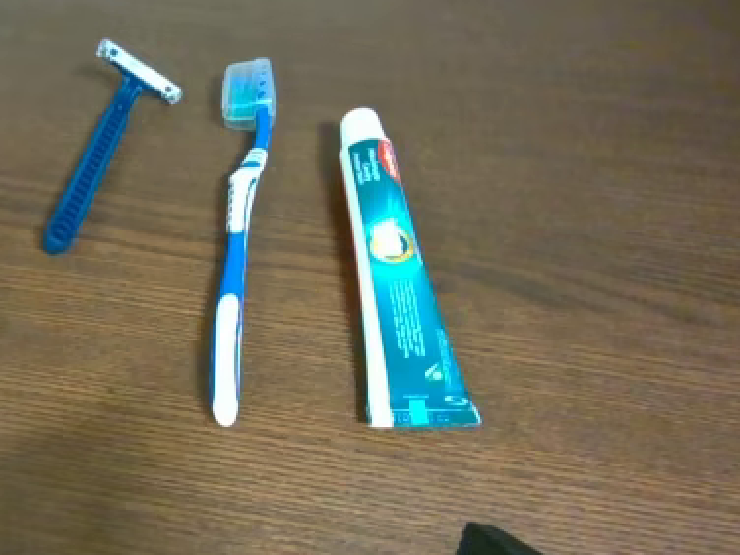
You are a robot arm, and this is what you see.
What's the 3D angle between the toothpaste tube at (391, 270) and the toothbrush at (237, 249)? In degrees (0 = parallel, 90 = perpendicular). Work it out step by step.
Ends: upper (358, 108); lower (424, 432)
Axis, lower to upper (right, down, forward): (-0.16, -0.84, 0.51)
Other ends: upper (259, 59); lower (216, 425)
Other axis, lower to upper: (-0.03, -0.77, 0.64)
Result: 11 degrees

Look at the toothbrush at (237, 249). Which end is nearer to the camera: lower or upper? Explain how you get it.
Ends: upper (259, 59); lower (216, 425)
Axis, lower to upper (right, down, forward): (-0.03, -0.77, 0.64)
Result: Lower

